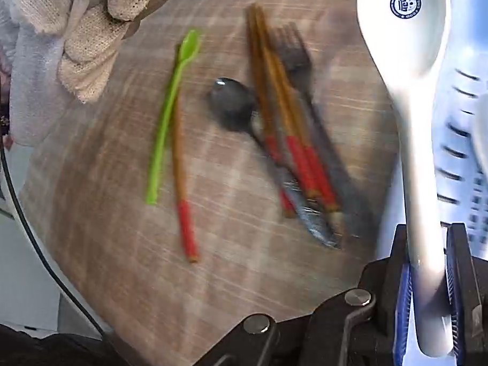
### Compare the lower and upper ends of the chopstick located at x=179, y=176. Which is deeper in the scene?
the upper end

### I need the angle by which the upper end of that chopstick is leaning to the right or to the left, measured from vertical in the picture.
to the left by 5°

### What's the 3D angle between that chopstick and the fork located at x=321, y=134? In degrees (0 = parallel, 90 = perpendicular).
3°

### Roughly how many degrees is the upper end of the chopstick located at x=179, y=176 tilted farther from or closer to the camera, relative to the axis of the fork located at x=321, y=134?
closer to the camera by 2°

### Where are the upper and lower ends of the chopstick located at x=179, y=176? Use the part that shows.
x=176, y=88 and x=193, y=262

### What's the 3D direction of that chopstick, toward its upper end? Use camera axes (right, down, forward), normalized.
(-0.19, -0.88, 0.44)

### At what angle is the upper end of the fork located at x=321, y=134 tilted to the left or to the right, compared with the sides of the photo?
to the left by 22°

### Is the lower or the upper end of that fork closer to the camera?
the lower end

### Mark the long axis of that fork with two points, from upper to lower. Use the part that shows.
x=282, y=26 and x=368, y=241

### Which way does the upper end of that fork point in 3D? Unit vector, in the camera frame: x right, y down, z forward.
(-0.23, -0.85, 0.47)

